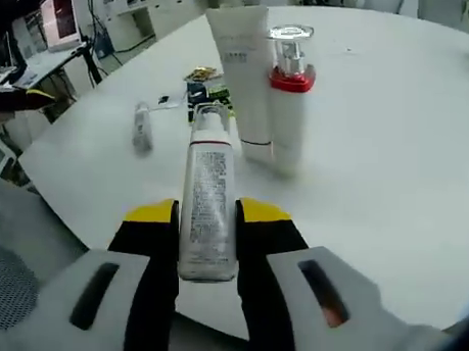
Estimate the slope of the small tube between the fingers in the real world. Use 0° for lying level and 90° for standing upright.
0°
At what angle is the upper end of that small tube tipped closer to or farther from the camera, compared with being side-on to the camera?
38° farther
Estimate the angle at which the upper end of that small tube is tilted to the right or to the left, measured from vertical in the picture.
2° right
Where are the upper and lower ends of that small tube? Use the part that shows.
(211, 103) and (204, 281)
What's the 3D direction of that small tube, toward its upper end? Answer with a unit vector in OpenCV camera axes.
x=-0.06, y=-0.81, z=0.59
